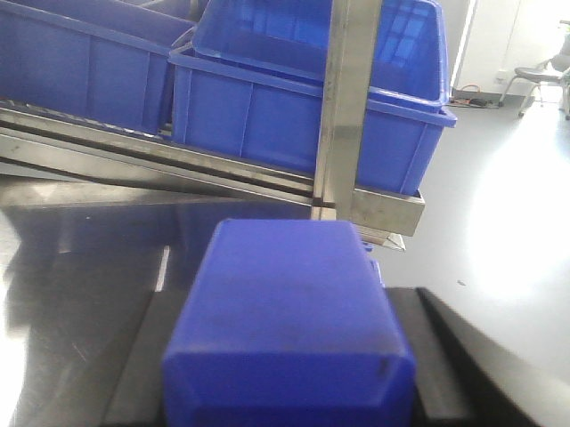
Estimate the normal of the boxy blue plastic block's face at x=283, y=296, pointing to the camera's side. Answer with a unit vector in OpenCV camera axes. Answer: [-0.03, -0.92, -0.38]
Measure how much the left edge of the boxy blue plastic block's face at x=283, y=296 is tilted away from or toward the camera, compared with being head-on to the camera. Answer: 3° away from the camera
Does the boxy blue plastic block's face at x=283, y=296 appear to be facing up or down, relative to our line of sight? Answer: up
